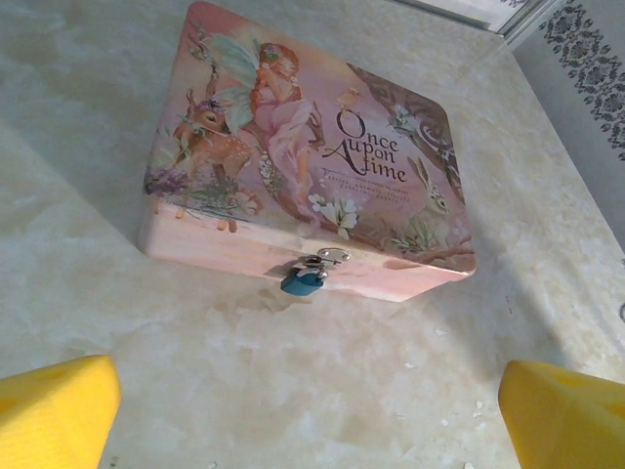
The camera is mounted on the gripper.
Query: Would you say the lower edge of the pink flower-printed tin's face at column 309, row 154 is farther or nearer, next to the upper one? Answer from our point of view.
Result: nearer
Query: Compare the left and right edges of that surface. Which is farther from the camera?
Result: right
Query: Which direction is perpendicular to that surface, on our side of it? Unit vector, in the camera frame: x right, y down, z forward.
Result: x=0.45, y=-0.40, z=-0.80
